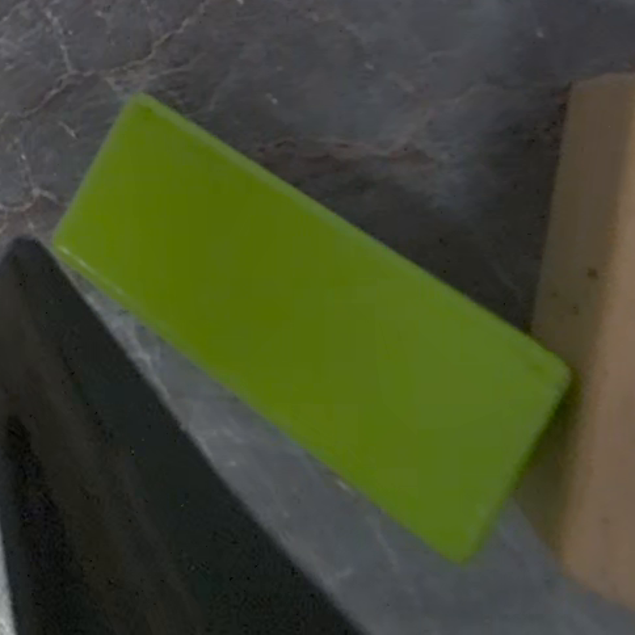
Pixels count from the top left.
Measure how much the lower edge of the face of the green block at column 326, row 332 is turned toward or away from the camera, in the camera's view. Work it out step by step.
Normal (right, down, forward): [0.07, 0.15, -0.99]
Result: 9 deg away
